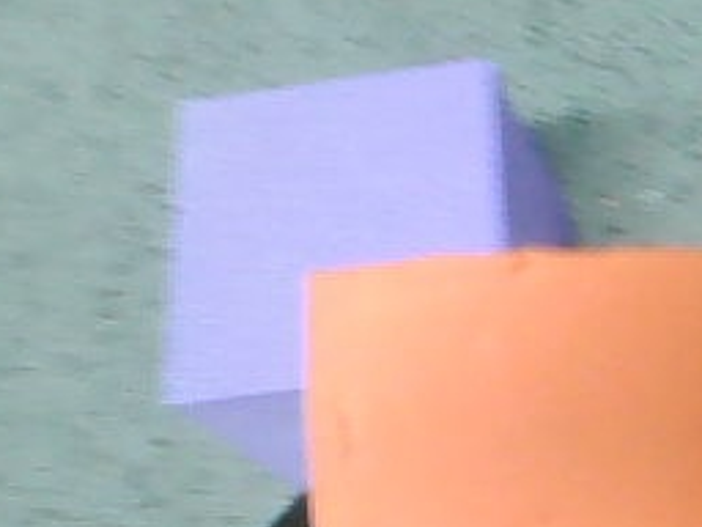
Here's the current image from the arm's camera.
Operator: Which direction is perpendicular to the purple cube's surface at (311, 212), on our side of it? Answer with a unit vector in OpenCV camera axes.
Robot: [-0.38, -0.39, -0.84]
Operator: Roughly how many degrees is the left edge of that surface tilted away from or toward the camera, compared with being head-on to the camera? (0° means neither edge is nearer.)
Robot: Away by 26 deg
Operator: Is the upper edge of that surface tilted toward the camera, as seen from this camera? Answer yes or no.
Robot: No
